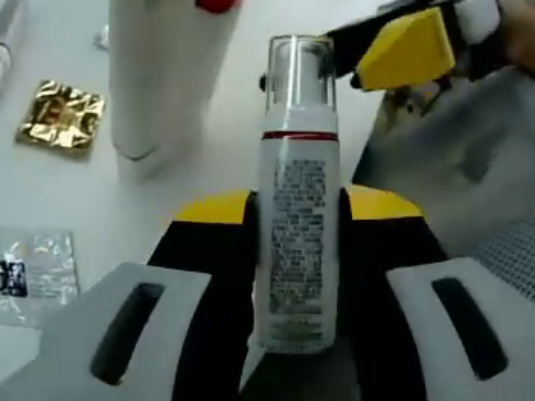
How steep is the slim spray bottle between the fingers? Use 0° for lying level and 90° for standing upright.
21 deg

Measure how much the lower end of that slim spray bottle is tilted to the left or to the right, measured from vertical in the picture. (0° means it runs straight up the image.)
left by 1 deg

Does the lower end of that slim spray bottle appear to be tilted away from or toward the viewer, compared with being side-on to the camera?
toward

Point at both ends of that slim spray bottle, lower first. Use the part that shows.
(296, 354) and (300, 35)

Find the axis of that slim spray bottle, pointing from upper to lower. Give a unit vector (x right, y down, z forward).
[-0.04, 0.99, -0.10]

